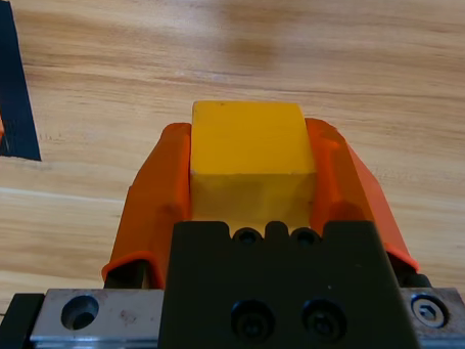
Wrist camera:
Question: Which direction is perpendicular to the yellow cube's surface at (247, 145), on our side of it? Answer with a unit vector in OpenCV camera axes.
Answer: [0.04, -0.62, -0.78]

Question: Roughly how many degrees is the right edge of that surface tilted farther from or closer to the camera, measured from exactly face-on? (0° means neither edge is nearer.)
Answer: 5° farther

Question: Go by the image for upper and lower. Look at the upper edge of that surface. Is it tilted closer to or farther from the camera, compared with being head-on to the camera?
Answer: Farther

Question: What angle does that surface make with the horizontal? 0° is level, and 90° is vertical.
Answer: 80°

